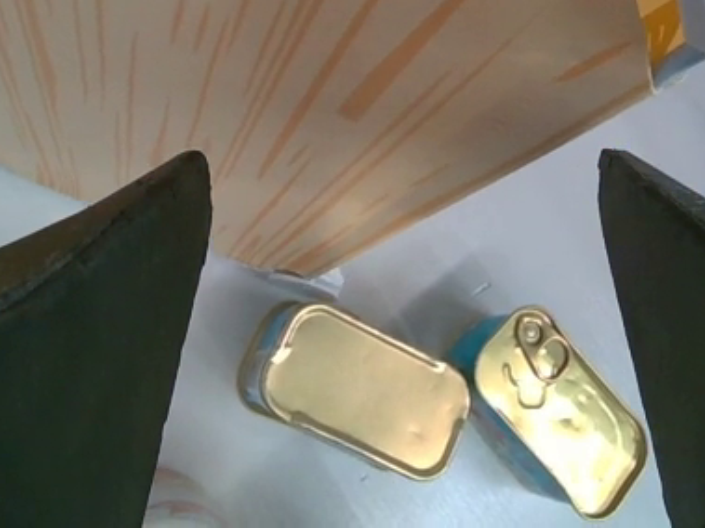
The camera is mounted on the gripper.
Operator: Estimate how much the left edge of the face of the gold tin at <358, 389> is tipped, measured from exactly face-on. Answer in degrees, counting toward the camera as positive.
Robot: 17
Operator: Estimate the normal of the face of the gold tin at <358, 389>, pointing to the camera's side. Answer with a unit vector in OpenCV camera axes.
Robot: x=0.28, y=-0.09, z=-0.96
